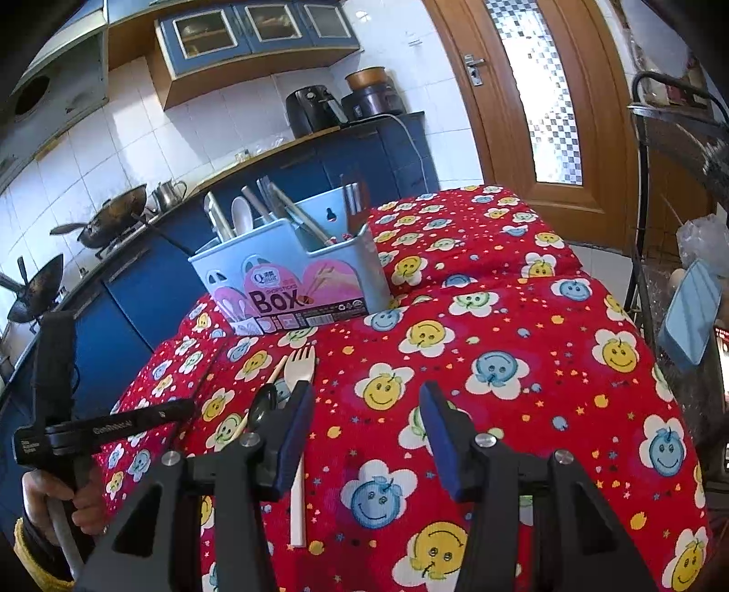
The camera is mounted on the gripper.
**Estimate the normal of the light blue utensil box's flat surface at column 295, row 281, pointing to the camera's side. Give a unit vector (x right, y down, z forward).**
x=-0.10, y=0.55, z=-0.83

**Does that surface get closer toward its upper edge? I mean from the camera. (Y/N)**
Y

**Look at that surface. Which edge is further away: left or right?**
the left edge

